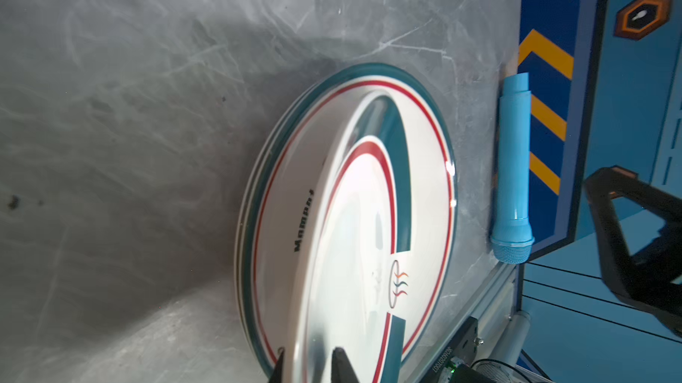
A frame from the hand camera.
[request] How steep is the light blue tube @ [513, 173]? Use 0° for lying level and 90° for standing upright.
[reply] 3 deg
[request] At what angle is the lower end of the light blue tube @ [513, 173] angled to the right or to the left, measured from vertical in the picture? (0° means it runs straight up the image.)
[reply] To the left by 1 deg
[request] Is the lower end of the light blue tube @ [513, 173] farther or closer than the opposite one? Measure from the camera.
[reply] Farther
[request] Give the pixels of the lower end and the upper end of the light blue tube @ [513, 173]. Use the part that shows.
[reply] [511, 263] and [515, 74]
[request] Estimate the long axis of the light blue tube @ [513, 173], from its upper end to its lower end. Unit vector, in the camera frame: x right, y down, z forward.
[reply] x=0.13, y=0.98, z=0.14
